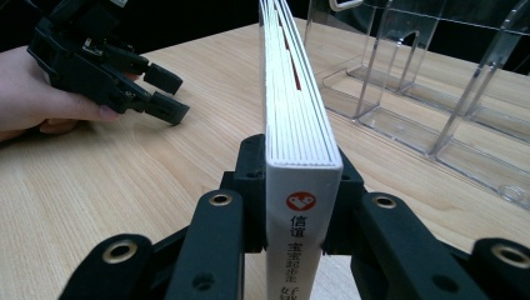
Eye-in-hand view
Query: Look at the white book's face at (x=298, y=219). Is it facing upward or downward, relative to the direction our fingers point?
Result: down
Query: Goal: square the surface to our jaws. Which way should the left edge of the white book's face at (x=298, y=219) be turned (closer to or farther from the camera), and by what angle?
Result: 0 degrees
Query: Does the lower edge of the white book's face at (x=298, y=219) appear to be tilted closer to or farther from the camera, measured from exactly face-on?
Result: farther
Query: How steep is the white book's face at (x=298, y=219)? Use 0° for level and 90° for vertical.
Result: 84 degrees
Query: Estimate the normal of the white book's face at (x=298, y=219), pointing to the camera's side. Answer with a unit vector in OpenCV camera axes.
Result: [0.00, 0.56, -0.83]
